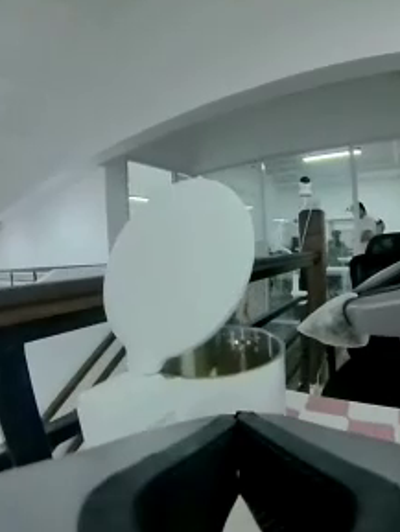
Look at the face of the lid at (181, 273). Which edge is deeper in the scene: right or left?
left

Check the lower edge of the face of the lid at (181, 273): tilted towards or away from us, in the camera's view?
towards

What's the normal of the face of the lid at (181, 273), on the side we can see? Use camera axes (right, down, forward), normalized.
(-0.55, -0.34, -0.77)

